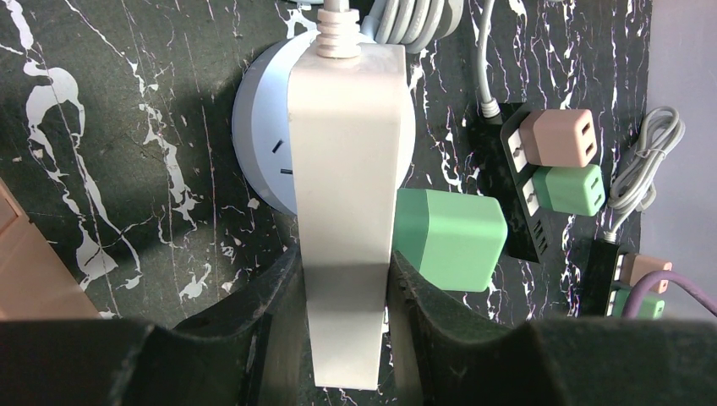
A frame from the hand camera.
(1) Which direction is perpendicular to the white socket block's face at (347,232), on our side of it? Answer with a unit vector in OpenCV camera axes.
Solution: (-0.01, 0.58, -0.81)
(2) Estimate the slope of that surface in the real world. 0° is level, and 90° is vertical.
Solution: 43°
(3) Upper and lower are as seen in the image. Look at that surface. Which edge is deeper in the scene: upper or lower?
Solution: lower
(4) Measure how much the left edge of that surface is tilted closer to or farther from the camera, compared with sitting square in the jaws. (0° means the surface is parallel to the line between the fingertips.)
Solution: 1° farther
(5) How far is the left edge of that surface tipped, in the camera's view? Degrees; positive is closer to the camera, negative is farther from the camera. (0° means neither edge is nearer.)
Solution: -3
